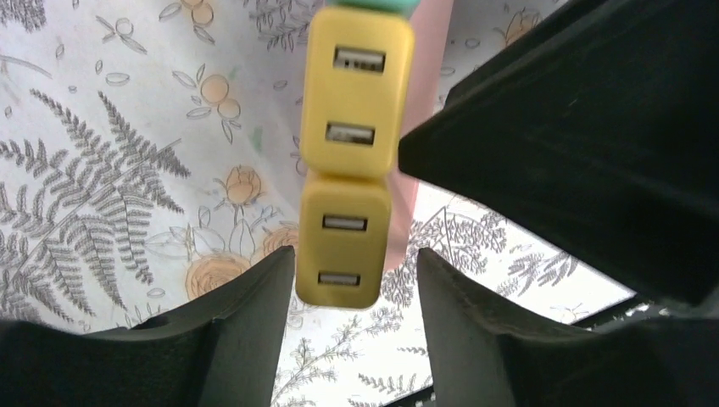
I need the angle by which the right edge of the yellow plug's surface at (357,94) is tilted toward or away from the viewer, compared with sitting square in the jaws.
0°
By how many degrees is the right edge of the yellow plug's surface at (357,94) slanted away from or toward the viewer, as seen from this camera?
1° toward
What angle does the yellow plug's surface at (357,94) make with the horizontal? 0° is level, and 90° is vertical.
2°
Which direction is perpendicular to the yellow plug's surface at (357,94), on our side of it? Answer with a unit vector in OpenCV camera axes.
(-0.01, 0.32, -0.95)
